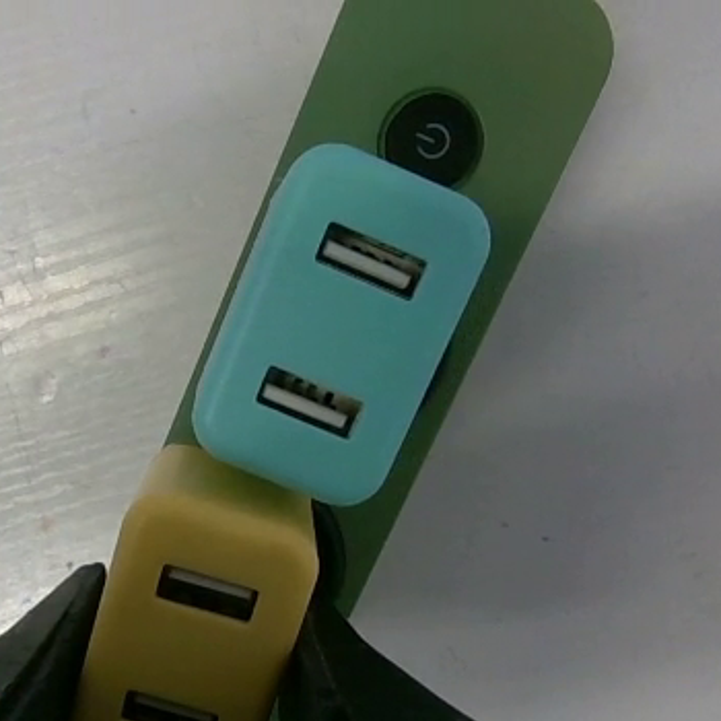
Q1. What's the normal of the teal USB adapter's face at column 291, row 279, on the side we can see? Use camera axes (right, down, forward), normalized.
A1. (0.12, 0.05, -0.99)

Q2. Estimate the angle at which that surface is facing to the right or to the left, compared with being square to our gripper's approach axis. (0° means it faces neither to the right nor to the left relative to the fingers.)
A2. Left by 3 degrees.

